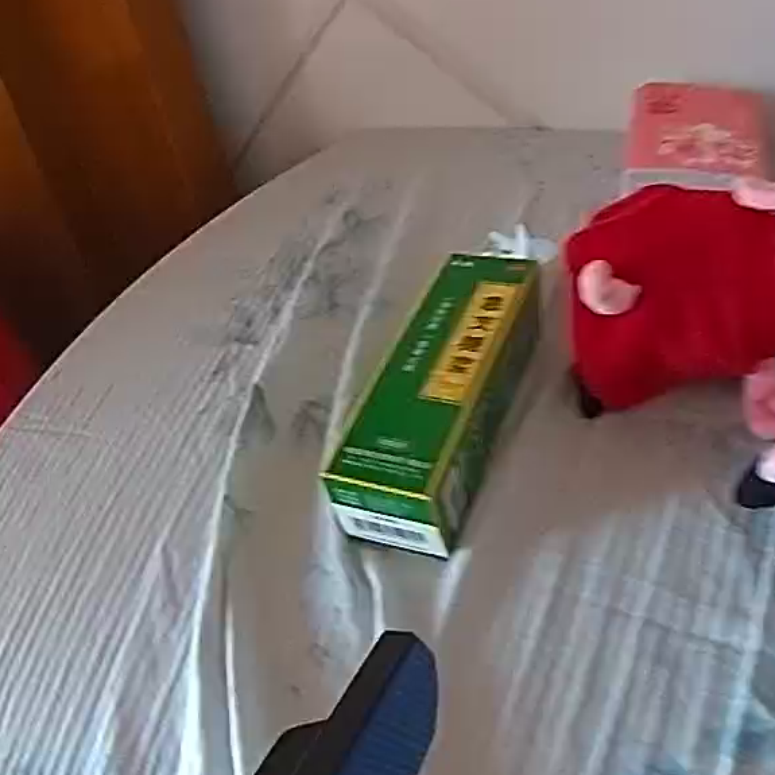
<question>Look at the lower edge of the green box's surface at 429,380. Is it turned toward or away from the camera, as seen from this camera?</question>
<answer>Toward</answer>
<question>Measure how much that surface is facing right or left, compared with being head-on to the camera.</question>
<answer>Left by 15°</answer>
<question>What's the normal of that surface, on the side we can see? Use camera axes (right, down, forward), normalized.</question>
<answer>[-0.23, -0.67, -0.71]</answer>
